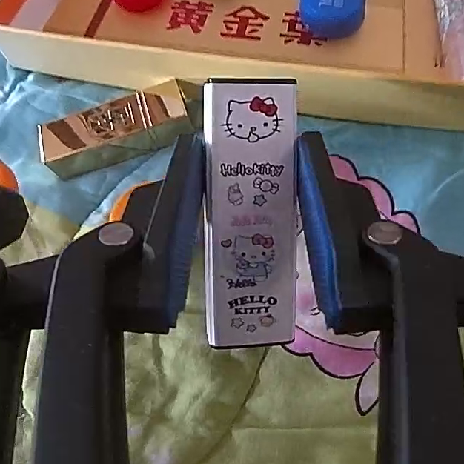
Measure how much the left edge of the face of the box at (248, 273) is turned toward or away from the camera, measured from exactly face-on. 6° toward the camera
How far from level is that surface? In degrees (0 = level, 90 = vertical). 36°
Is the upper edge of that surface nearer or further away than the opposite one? nearer
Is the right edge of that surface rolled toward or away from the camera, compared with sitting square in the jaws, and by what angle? 6° away from the camera
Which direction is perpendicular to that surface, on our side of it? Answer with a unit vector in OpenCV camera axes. (0.07, 0.30, -0.95)
